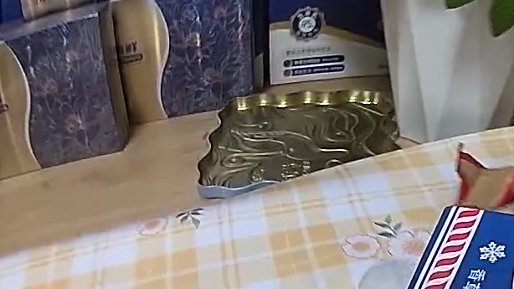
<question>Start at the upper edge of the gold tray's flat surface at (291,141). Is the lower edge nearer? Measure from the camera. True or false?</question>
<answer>True</answer>
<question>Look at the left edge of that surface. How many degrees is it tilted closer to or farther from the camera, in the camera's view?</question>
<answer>5 degrees farther from the camera</answer>
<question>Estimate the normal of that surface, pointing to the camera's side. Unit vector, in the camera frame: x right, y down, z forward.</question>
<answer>(-0.08, -0.89, -0.46)</answer>
